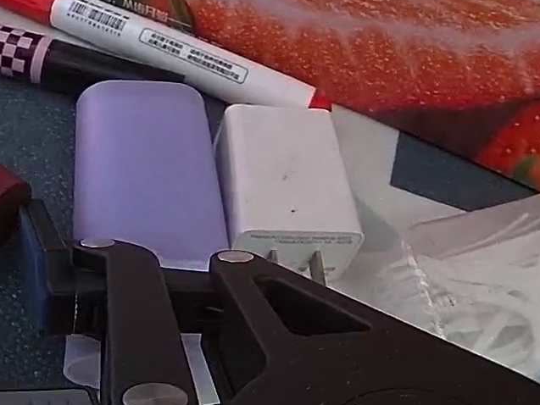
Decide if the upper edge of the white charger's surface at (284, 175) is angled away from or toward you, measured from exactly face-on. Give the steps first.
Normal (right, down, forward): [0.24, -0.61, -0.76]
Result: Away.

